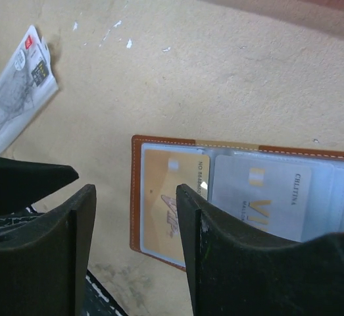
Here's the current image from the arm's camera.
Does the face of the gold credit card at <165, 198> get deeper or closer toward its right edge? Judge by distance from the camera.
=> Closer.
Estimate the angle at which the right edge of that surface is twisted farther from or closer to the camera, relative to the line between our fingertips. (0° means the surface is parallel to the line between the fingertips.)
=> 38° closer.
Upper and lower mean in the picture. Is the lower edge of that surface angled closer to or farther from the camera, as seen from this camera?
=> Farther.
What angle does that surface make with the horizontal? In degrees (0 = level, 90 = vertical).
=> 1°.
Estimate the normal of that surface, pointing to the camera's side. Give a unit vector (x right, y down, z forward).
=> [-0.51, 0.12, -0.85]
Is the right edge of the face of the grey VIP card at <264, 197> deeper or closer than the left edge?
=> Closer.
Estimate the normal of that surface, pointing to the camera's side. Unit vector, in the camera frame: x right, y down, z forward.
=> [-0.52, 0.05, -0.85]
